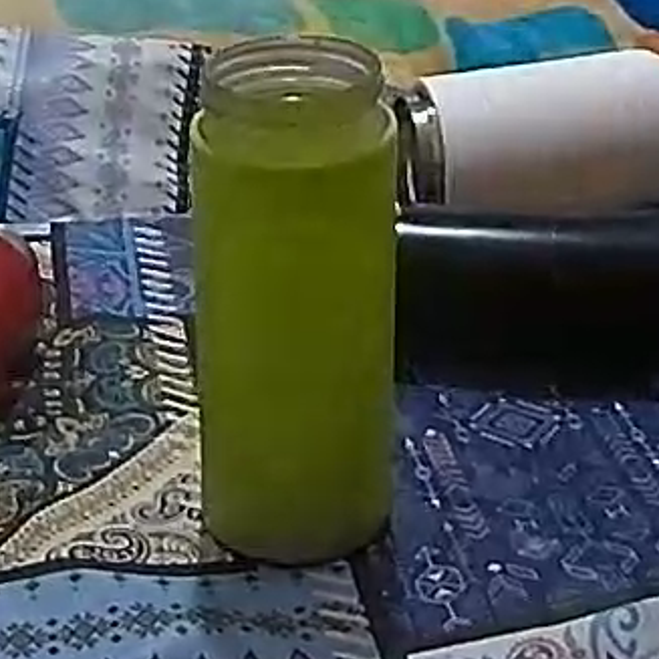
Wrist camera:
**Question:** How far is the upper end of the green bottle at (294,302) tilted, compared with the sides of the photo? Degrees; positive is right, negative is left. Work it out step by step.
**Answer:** Ends: upper (288,38); lower (297,563)
Result: -1

